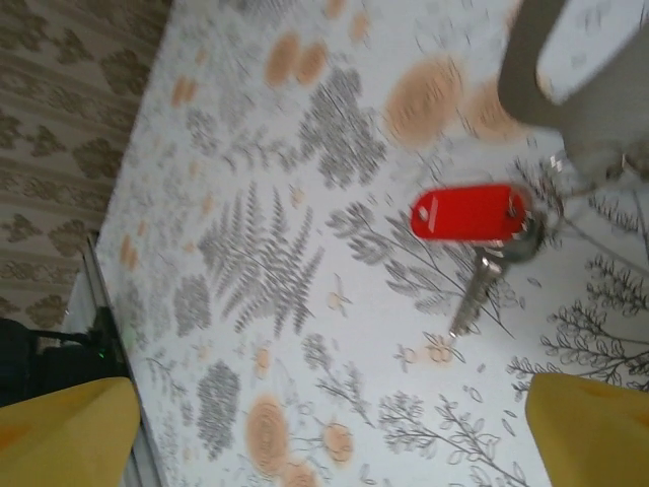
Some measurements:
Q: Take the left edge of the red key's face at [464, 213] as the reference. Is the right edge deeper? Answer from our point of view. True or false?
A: False
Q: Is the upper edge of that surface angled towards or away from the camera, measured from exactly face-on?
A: Away
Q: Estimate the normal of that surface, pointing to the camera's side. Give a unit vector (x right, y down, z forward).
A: (-0.76, -0.24, -0.60)
